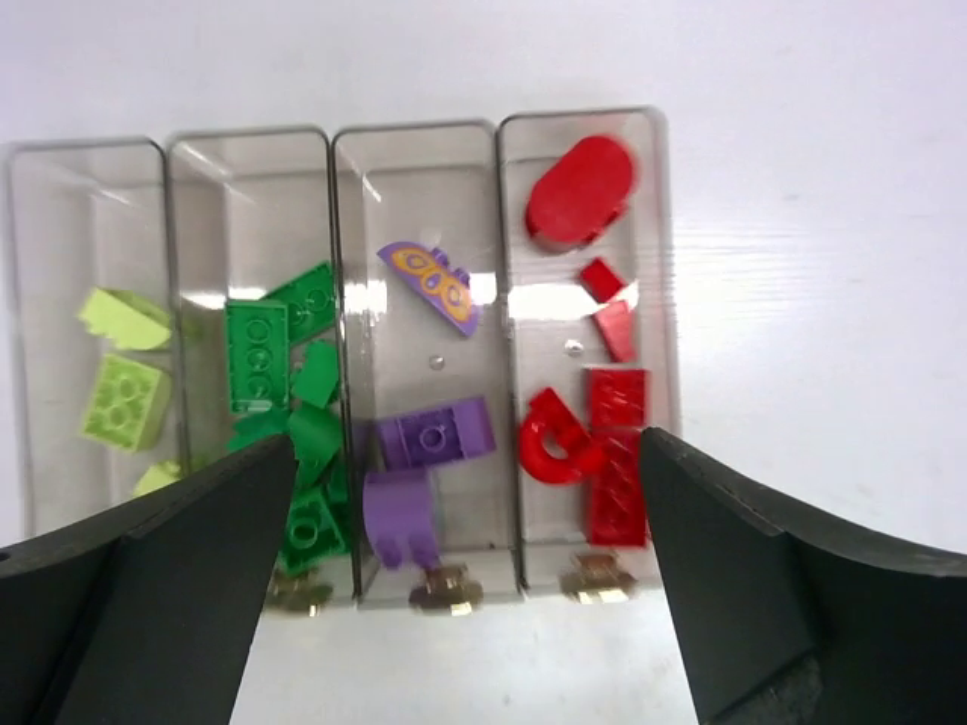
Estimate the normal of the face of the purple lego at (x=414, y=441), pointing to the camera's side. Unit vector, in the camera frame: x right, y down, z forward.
[-0.02, -0.02, -1.00]

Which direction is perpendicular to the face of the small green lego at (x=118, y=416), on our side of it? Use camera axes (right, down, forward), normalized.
[0.01, 0.05, -1.00]

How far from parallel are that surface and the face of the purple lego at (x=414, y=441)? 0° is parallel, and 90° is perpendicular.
4°

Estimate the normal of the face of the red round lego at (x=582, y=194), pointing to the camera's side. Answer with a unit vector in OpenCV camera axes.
[-0.01, 0.06, -1.00]

